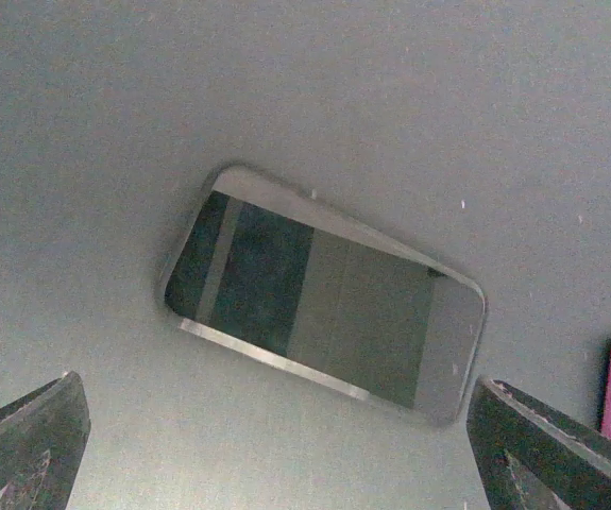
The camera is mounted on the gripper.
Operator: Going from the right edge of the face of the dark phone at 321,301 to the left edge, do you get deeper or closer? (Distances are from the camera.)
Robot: closer
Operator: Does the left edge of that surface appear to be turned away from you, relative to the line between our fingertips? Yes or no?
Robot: no
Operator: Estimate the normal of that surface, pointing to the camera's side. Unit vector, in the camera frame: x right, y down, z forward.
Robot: x=0.36, y=-0.11, z=-0.93
